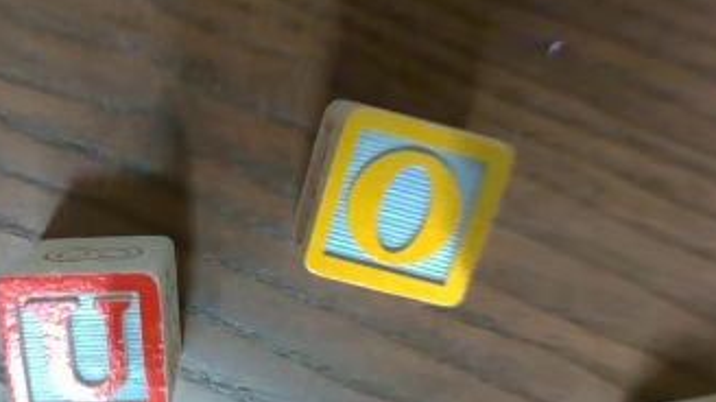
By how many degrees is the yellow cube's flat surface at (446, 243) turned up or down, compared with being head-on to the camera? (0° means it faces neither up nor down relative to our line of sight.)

14° down

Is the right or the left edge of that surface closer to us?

Left

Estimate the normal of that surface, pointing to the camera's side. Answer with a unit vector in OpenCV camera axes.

x=0.16, y=0.17, z=-0.97

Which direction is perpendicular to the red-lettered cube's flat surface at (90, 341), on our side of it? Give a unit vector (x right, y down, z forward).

x=0.15, y=0.18, z=-0.97

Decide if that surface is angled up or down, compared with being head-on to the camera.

Down

